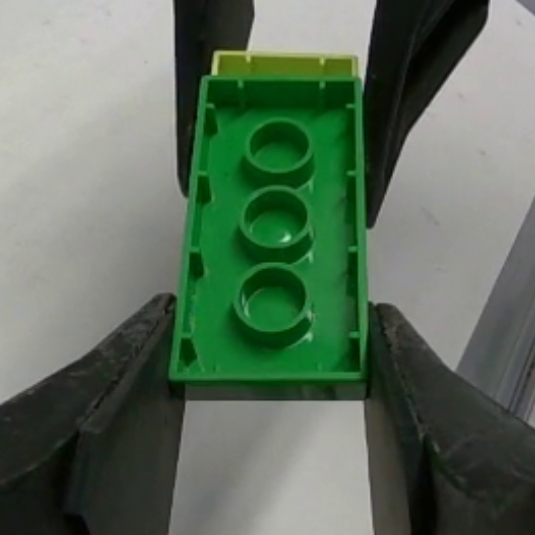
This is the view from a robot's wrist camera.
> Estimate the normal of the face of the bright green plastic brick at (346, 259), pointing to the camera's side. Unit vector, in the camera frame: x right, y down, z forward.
(-0.04, -0.49, -0.87)
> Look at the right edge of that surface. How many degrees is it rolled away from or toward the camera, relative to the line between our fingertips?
0°
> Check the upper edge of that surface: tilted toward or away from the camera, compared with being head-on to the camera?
Away from the camera
